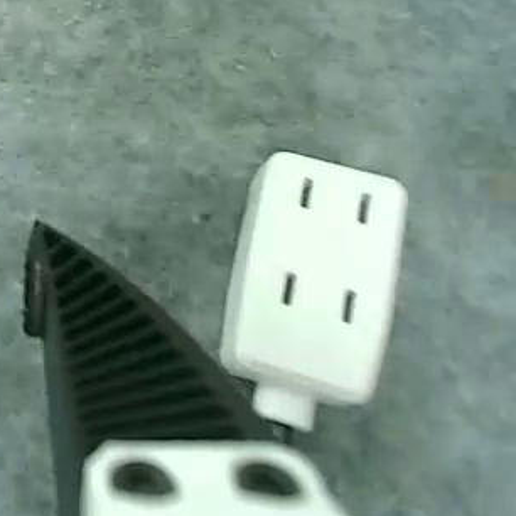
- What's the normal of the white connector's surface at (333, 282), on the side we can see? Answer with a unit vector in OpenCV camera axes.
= (0.27, -0.20, -0.94)
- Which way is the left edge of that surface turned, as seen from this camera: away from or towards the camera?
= towards
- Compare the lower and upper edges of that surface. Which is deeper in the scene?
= upper
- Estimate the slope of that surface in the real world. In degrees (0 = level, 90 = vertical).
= 7 deg
